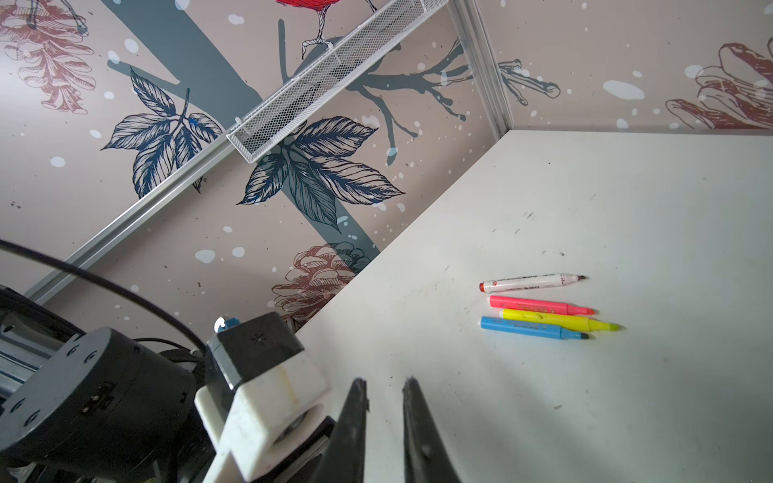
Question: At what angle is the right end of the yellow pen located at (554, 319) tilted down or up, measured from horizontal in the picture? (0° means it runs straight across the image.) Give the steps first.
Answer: Ends: right (619, 328); left (500, 312)
Result: 8 degrees down.

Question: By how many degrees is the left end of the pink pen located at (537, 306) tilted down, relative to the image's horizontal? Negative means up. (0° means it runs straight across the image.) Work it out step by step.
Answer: Ends: left (488, 300); right (594, 312)
Result: -6

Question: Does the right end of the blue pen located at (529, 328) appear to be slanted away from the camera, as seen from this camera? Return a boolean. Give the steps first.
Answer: Ends: right (589, 336); left (479, 322)
Axis, left to right (right, down, forward): [0.75, -0.06, -0.66]
Result: False

